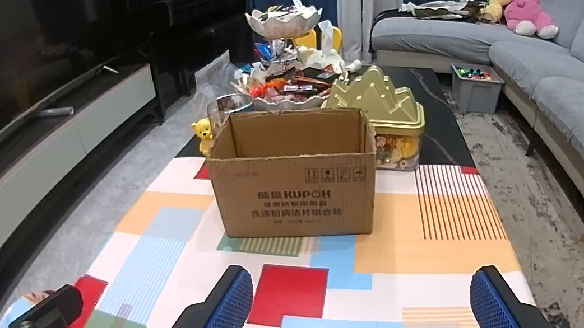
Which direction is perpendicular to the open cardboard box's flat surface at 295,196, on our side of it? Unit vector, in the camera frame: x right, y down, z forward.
[-0.08, 0.56, -0.82]
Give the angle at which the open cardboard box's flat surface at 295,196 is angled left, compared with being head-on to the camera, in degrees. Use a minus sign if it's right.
5
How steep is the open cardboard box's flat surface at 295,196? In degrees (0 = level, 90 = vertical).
88 degrees
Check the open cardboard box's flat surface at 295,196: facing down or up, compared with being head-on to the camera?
down
